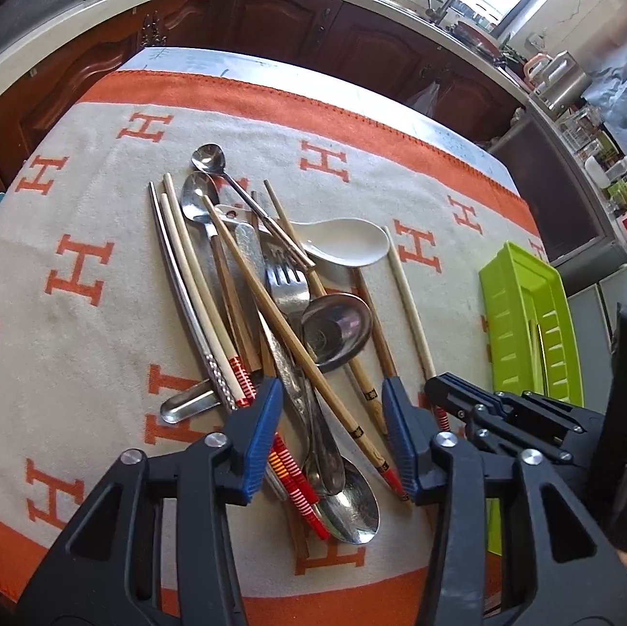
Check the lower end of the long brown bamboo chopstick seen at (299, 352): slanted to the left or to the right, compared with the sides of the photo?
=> Right.
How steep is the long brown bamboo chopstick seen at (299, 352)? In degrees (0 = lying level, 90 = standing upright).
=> 3 degrees.
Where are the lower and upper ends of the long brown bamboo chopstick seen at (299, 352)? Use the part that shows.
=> (407, 498) and (203, 197)
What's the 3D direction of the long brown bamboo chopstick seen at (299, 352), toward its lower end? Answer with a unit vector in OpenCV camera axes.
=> (0.56, 0.83, -0.06)
